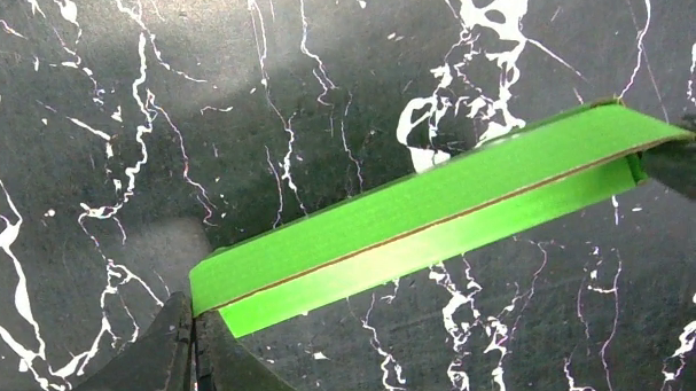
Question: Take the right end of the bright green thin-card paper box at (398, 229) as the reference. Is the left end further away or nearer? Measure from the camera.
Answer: nearer

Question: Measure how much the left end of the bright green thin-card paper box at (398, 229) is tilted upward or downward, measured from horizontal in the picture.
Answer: 21° down

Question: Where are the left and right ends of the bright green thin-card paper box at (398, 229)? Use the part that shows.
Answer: (193, 310) and (683, 117)

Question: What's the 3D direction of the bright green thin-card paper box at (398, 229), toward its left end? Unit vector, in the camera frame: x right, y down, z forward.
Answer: [-0.91, 0.37, -0.17]

